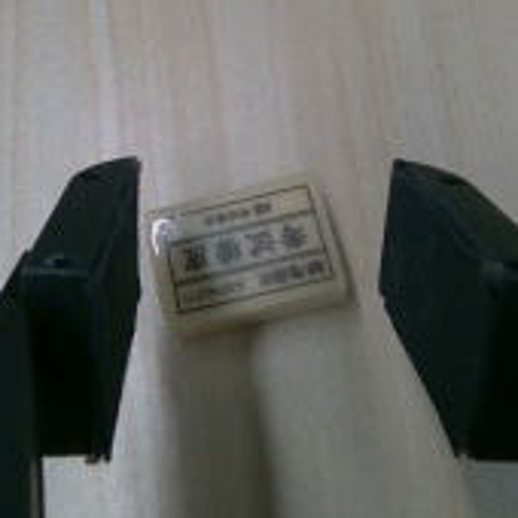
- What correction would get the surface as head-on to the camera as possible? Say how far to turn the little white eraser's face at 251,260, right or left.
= turn it 2 deg right
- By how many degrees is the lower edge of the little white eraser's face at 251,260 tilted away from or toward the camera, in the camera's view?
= 12 deg toward the camera
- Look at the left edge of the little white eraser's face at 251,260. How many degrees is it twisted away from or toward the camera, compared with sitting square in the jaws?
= 7 deg away from the camera
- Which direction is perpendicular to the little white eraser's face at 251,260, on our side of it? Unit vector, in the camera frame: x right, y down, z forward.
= (-0.03, -0.21, -0.98)
